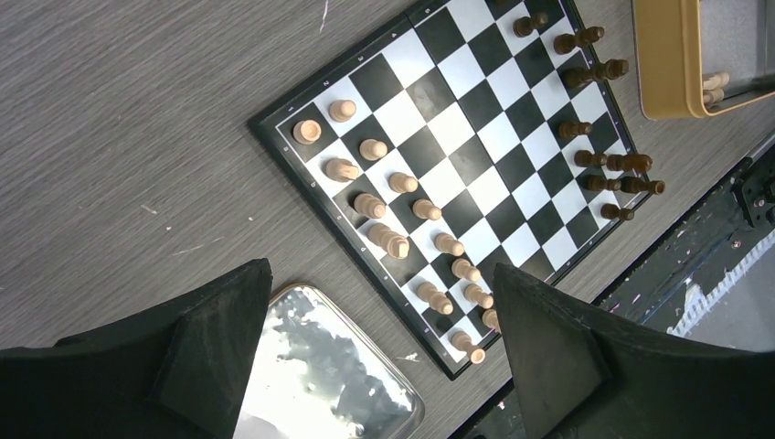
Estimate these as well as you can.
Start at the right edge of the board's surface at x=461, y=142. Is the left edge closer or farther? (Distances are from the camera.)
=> Closer.
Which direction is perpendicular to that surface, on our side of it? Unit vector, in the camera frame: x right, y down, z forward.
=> x=0.32, y=0.16, z=-0.93
